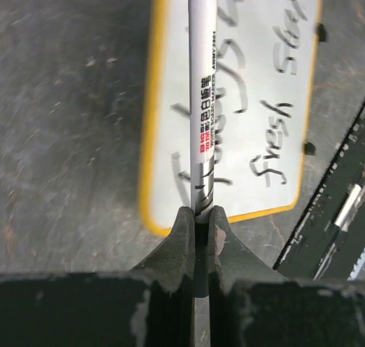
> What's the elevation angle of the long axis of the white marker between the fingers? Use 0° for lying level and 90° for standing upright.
16 degrees
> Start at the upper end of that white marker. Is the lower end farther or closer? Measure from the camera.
farther
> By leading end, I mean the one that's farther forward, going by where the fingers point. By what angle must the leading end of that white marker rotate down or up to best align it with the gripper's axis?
turn it down by 60 degrees
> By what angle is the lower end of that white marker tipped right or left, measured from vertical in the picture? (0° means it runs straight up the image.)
0 degrees
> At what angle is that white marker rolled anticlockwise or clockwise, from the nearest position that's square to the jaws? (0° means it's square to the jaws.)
clockwise by 1 degree
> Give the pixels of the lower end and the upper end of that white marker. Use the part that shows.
(201, 223) and (203, 0)
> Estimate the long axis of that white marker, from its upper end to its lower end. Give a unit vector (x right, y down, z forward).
x=0.01, y=0.94, z=0.35
